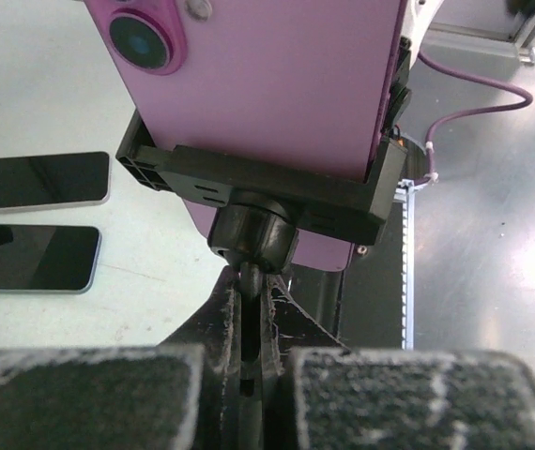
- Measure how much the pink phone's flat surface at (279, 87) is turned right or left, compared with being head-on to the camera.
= Left by 17°
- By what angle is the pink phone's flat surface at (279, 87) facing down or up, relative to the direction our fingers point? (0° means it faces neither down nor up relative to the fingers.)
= Down by 8°
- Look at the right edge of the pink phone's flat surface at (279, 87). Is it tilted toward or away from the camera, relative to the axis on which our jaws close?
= Toward
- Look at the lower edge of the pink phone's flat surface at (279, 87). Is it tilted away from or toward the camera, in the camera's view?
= Away
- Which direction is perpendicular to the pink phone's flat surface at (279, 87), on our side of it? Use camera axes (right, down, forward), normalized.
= x=-0.25, y=0.82, z=-0.51
